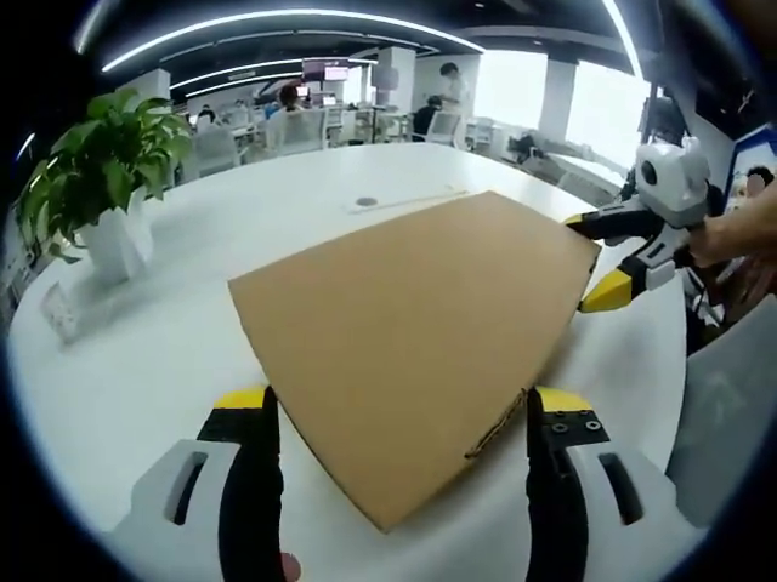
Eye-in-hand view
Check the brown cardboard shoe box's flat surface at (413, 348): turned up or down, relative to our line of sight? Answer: Up
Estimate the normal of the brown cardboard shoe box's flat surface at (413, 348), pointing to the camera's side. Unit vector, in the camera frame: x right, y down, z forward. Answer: (0.07, -0.73, -0.68)
